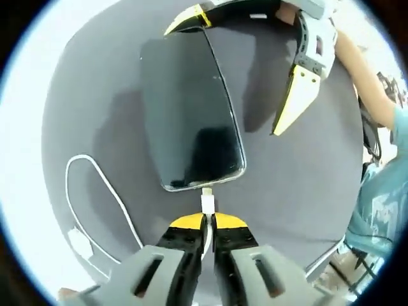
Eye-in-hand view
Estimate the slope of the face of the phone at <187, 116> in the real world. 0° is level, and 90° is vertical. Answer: 2°
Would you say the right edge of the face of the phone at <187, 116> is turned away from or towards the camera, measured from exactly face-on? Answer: Towards the camera
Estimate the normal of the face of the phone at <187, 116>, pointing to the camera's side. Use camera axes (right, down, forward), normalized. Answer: [-0.09, 0.04, -1.00]
